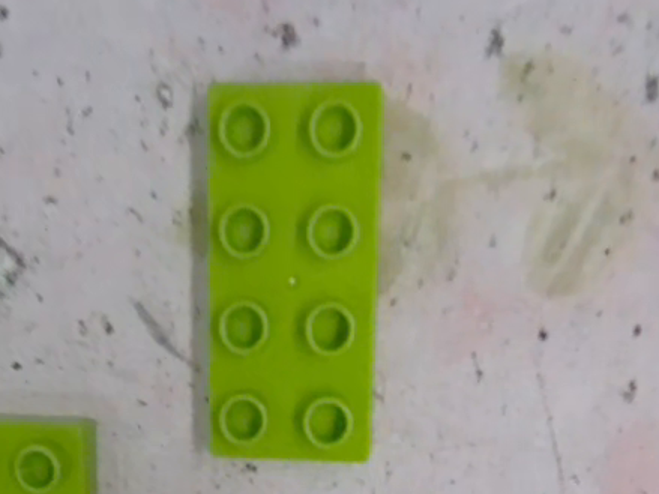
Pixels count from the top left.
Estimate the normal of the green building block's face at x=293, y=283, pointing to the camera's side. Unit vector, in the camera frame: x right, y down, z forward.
(-0.07, -0.03, -1.00)
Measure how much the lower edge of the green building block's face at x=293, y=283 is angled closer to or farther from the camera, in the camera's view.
0°
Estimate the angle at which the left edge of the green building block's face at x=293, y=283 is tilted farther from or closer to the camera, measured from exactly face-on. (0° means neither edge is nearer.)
Farther from the camera by 6°
